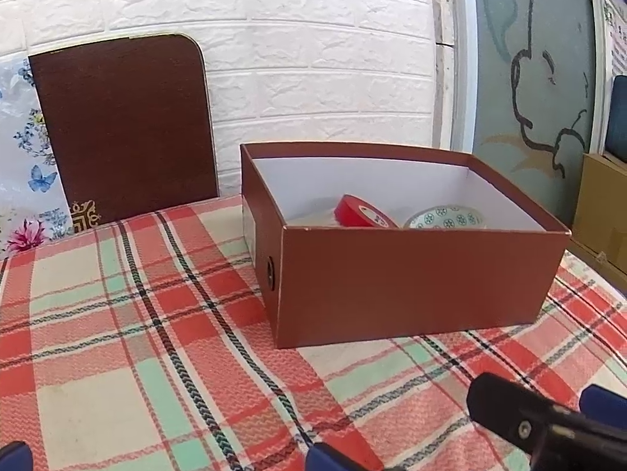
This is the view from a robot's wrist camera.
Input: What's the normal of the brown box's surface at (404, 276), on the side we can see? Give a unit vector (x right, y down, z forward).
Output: (0.27, 0.52, -0.81)
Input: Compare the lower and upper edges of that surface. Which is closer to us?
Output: Upper
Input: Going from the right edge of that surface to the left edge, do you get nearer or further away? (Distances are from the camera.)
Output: Nearer
